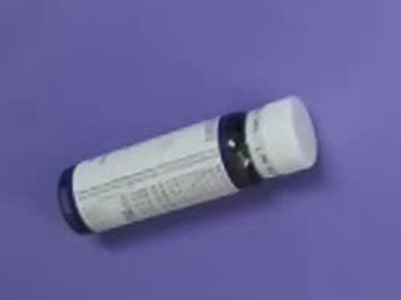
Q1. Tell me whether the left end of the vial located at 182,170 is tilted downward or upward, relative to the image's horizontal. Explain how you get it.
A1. Ends: left 60,210; right 313,127
Result: Down.

